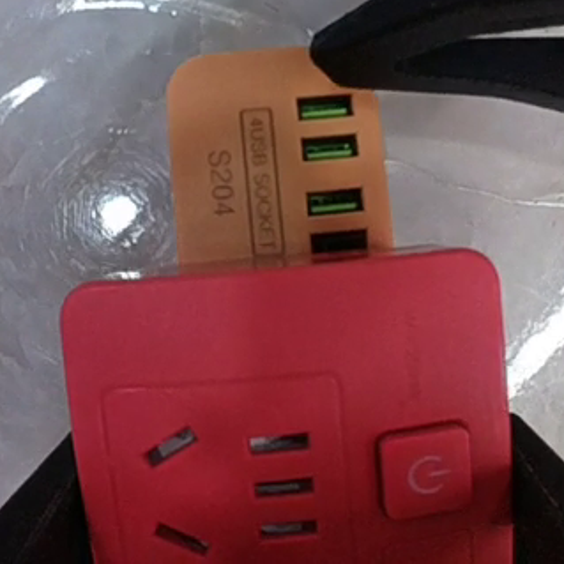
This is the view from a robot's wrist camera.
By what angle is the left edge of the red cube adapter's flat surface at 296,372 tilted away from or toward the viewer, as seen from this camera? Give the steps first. Normal (right, down, forward): x=0.02, y=0.05, z=-1.00
Result: 2 deg toward the viewer.
